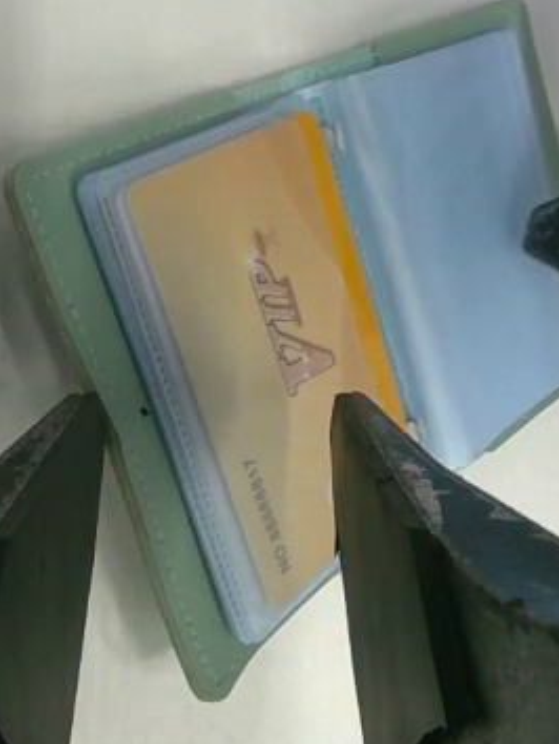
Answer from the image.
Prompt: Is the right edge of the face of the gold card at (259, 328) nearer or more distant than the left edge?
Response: More distant.

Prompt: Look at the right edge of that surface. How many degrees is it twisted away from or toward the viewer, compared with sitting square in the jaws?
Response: Away by 39 degrees.

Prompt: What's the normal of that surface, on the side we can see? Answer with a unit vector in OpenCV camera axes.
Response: (0.67, 0.02, -0.74)

